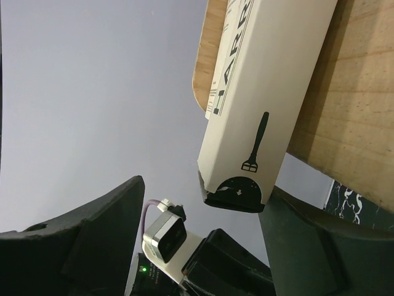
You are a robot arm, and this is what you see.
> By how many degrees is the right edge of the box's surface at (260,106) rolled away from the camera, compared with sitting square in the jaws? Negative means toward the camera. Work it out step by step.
Normal (right, down, forward): x=-0.06, y=0.18, z=-0.98
Line between the fingertips: x=1.00, y=-0.01, z=-0.01
Result: -3
